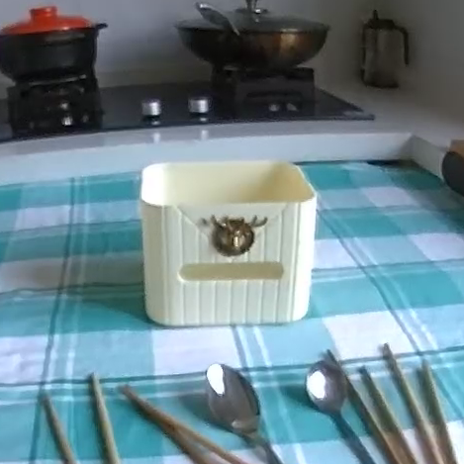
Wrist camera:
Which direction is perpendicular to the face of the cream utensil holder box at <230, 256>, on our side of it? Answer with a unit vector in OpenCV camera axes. [0.10, 0.42, -0.90]
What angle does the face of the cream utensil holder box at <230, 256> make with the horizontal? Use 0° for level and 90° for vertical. 89°
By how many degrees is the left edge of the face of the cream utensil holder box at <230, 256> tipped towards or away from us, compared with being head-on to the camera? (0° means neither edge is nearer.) 6° towards
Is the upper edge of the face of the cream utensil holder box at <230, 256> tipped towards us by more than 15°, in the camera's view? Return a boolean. true
